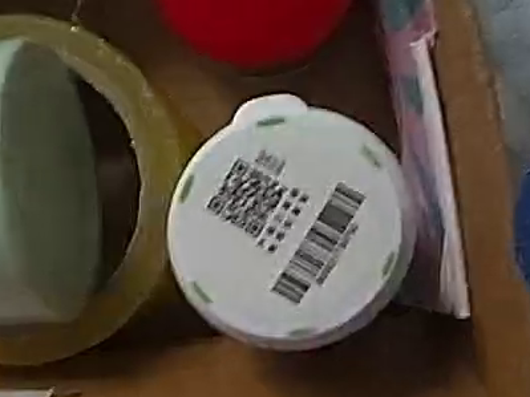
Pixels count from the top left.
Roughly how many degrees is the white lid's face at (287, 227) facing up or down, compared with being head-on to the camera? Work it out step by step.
Normal (right, down, forward): (-0.01, 0.01, -1.00)
Result: down by 3 deg
